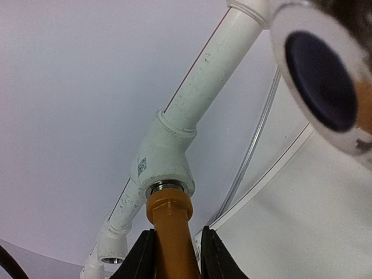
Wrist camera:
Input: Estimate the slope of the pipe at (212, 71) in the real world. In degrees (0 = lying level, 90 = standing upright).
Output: 1°
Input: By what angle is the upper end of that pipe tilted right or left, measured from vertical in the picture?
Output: Right by 34°
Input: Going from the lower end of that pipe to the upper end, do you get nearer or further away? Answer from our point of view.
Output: Nearer
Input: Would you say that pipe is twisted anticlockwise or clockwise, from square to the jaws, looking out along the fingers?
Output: Clockwise
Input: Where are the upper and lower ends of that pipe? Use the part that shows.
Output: (249, 15) and (175, 126)
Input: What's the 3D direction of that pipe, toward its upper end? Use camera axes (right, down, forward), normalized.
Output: (0.51, -0.71, -0.48)
